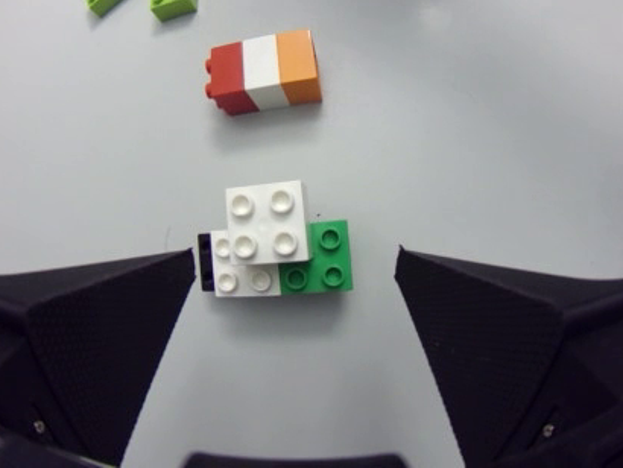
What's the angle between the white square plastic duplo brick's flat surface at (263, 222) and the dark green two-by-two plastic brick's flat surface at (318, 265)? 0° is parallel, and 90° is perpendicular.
2°

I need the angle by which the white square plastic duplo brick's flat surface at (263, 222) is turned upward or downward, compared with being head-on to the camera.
upward by 4°

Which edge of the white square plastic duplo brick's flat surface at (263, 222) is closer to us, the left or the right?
the right edge

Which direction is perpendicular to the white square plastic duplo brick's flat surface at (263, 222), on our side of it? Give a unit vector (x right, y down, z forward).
x=-0.10, y=-0.04, z=-0.99

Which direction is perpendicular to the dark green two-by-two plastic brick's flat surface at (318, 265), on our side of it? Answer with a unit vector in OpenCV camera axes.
x=-0.07, y=-0.04, z=-1.00

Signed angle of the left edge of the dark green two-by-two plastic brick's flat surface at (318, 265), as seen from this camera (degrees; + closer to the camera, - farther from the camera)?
-3

